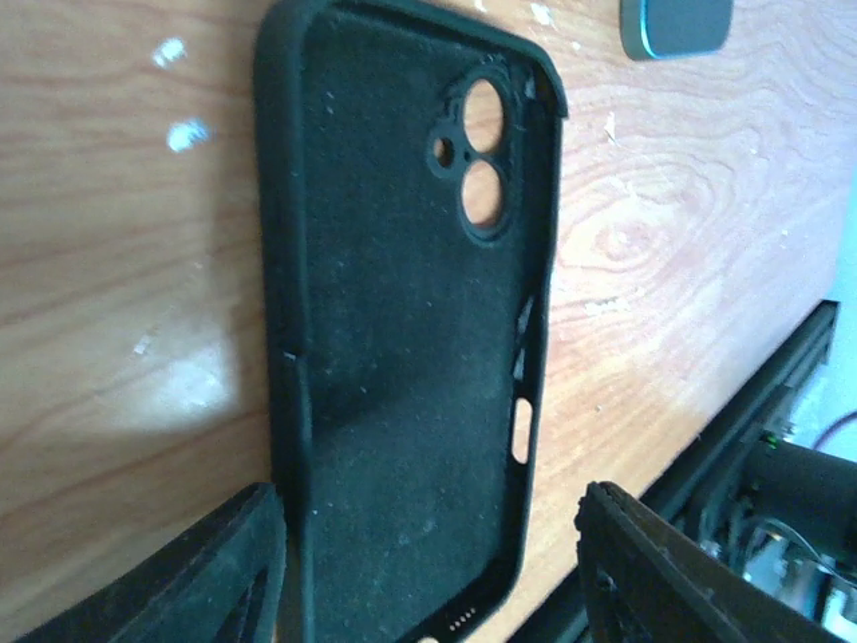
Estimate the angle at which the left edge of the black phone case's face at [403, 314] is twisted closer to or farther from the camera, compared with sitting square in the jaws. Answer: Closer by 45°.
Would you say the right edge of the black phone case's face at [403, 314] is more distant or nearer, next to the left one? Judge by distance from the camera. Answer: More distant.
